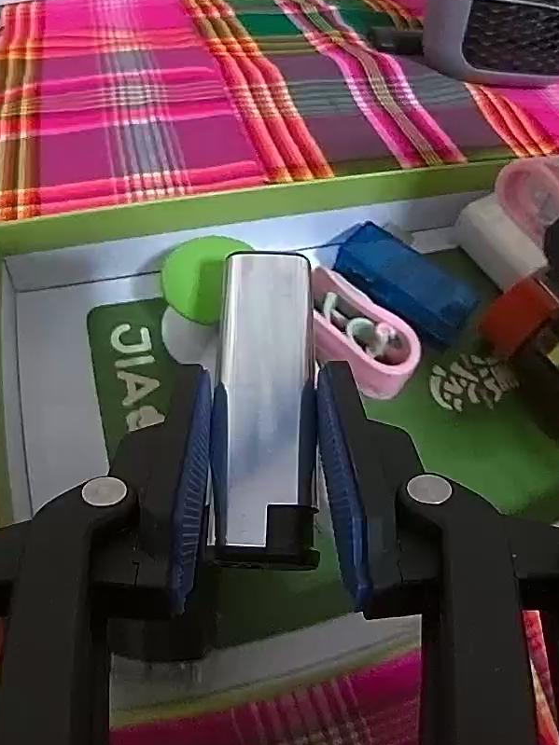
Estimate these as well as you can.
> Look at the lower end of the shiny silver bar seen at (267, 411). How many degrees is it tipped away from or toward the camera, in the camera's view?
20° toward
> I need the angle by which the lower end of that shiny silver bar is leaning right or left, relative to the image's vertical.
0°
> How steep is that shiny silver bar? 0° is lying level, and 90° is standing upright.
8°
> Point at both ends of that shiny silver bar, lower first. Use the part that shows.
(267, 567) and (267, 253)
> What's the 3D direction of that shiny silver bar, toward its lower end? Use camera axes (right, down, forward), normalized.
(0.01, 0.93, -0.38)
